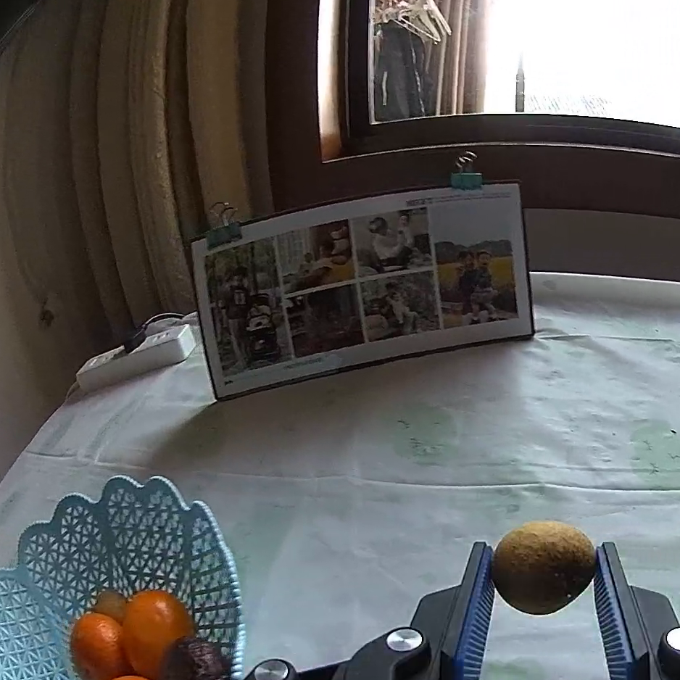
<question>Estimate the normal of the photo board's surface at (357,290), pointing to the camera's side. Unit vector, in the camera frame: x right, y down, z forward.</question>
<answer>x=-0.08, y=0.11, z=-0.99</answer>
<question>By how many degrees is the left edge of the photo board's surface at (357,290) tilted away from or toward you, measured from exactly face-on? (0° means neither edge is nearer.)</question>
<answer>away from me by 3 degrees</answer>
